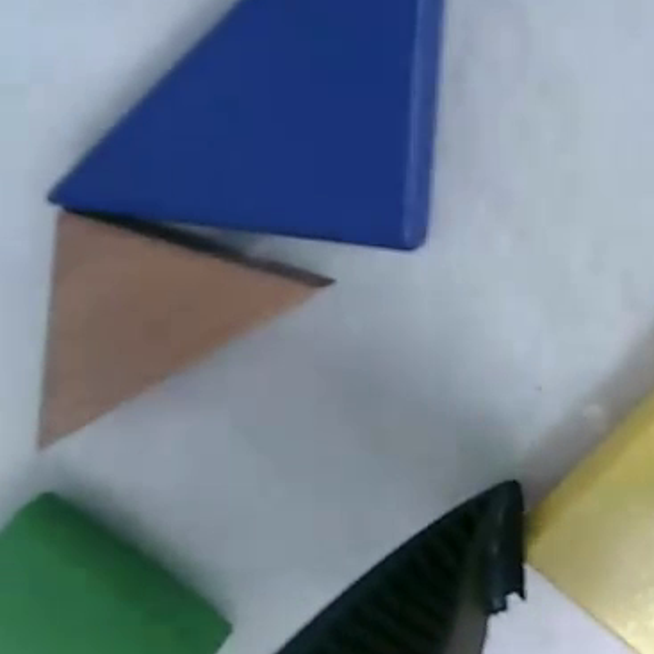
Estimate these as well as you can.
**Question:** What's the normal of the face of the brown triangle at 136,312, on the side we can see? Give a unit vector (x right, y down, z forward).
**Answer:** (-0.28, 0.30, -0.91)

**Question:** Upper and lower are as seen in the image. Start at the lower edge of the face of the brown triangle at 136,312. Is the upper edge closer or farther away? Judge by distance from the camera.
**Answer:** closer

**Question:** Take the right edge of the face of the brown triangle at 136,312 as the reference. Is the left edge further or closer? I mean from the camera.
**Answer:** further

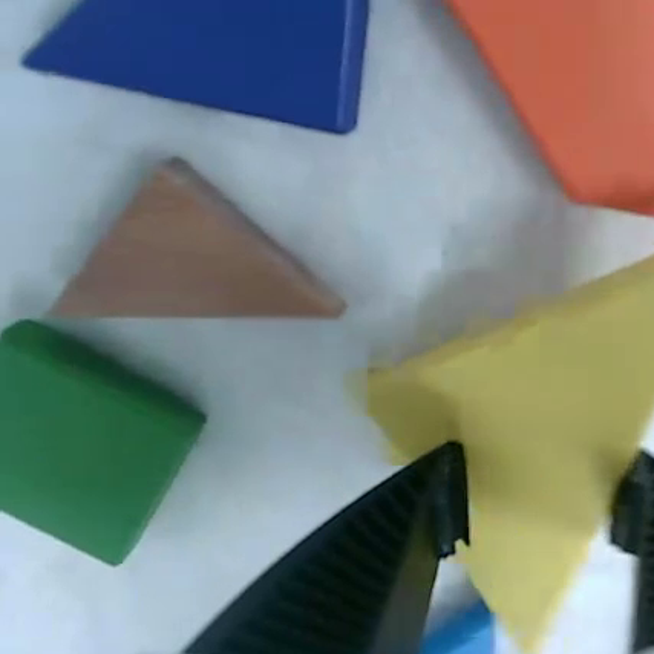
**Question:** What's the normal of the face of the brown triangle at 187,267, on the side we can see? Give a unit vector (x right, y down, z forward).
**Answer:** (-0.25, 0.46, -0.85)

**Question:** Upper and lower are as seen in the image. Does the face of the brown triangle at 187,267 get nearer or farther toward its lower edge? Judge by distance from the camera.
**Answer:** farther

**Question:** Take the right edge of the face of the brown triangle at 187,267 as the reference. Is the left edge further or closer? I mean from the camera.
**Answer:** further

